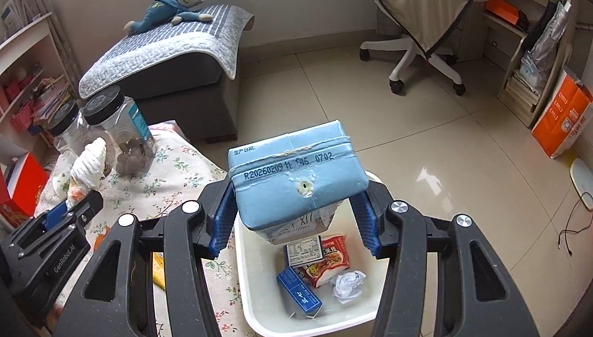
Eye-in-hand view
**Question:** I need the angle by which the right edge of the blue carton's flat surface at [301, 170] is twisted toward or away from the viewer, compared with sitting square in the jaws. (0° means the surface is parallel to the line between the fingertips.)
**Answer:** 0 degrees.

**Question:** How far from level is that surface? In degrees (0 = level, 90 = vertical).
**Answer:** 13 degrees.

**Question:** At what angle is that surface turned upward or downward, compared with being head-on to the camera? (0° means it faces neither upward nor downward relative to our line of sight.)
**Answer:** 23 degrees upward.

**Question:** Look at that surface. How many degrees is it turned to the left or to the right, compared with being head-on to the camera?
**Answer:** 2 degrees to the right.

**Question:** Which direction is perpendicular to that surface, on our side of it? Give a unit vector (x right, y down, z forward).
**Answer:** (0.01, -0.40, -0.92)

